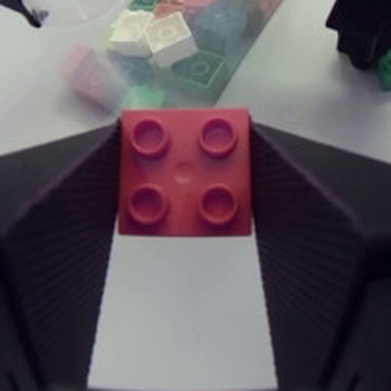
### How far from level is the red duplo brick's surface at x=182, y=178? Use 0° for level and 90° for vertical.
27 degrees

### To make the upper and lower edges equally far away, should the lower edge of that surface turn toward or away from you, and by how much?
turn it away from me by 3 degrees

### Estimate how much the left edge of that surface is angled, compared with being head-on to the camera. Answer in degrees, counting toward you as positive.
-4

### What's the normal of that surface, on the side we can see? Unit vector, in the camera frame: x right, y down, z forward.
(-0.04, -0.01, -1.00)

